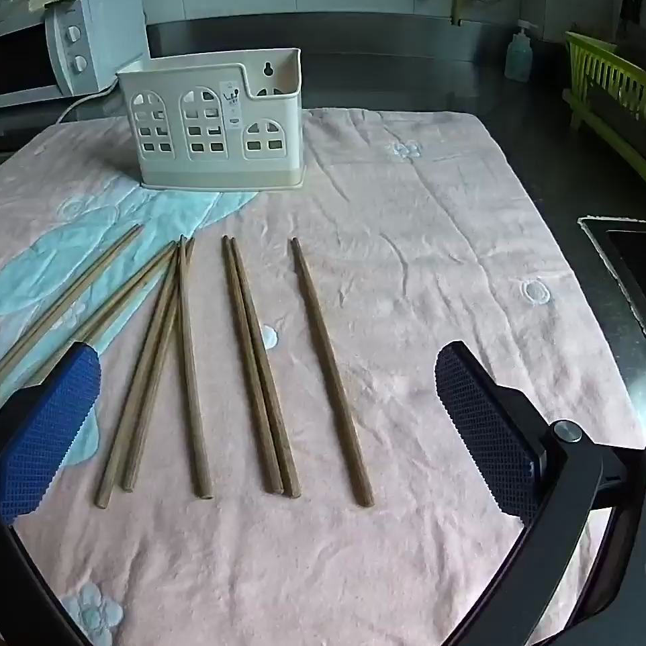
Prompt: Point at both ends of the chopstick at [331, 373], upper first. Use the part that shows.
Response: [294, 238] and [366, 507]

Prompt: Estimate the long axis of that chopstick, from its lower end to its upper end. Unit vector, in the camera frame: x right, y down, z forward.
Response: x=-0.22, y=-0.75, z=0.62

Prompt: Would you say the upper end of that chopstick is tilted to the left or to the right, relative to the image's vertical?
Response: To the left

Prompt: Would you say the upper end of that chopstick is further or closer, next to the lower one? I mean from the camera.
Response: Further

